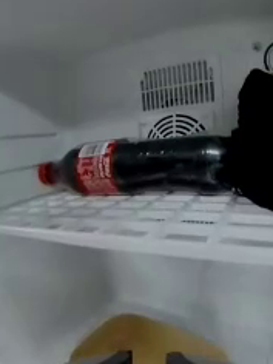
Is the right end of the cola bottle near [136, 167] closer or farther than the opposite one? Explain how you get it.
Ends: right [232, 165]; left [38, 174]
Axis, left to right (right, down, forward): (0.92, -0.02, -0.39)
Result: closer
